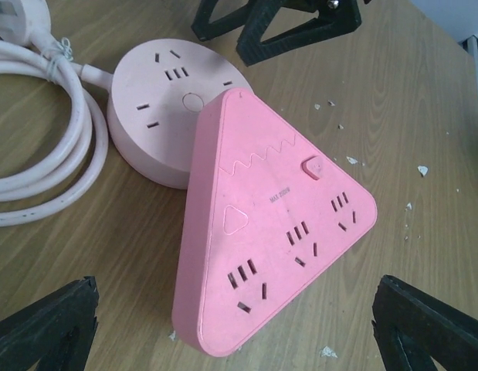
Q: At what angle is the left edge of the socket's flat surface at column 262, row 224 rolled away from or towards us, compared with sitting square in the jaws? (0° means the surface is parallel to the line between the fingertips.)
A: 32° towards us
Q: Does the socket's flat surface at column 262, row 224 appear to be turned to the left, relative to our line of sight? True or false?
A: false
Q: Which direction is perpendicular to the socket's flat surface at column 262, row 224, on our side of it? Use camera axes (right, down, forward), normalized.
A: [0.53, -0.20, -0.82]
